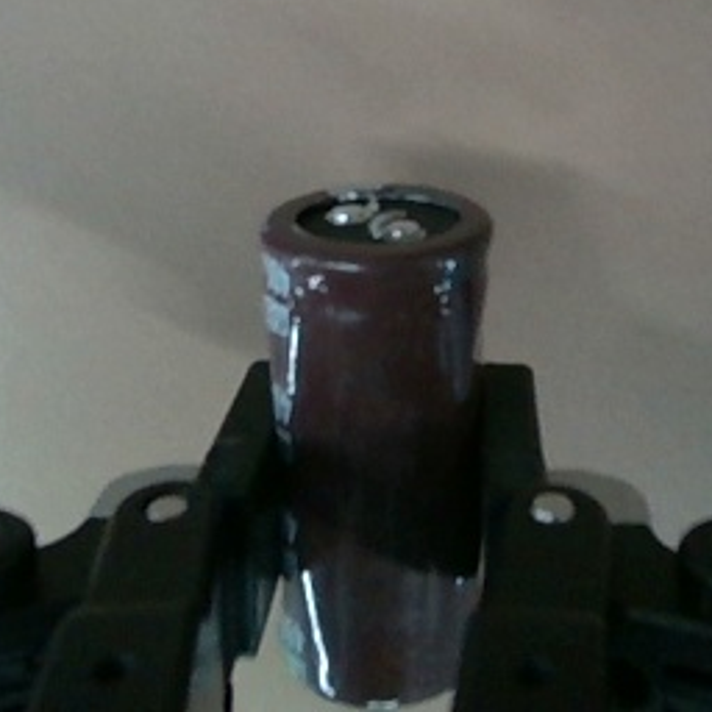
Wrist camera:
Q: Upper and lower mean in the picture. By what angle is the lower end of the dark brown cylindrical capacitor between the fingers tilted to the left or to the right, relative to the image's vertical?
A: right by 1°
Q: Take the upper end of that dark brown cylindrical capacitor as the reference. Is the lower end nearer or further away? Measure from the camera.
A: further away
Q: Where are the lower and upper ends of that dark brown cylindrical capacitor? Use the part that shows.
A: (382, 703) and (375, 187)
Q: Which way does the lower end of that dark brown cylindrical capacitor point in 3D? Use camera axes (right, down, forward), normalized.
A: x=0.03, y=0.91, z=0.41
